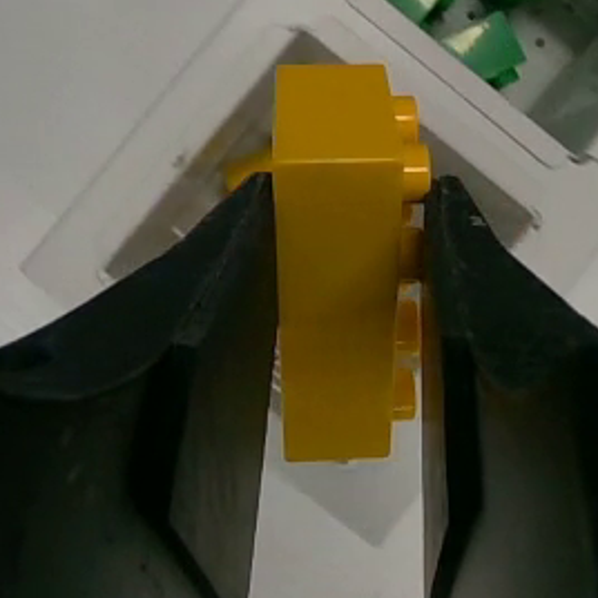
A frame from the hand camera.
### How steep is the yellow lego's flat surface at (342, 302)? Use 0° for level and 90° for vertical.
32°

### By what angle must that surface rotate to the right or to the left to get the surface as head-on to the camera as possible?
turn it to the left by 4°

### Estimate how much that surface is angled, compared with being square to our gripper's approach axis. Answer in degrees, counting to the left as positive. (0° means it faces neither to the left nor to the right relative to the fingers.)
-6

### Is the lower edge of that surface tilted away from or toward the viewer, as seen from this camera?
away from the viewer

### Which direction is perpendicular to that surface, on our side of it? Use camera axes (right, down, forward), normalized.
[0.02, 0.64, -0.77]

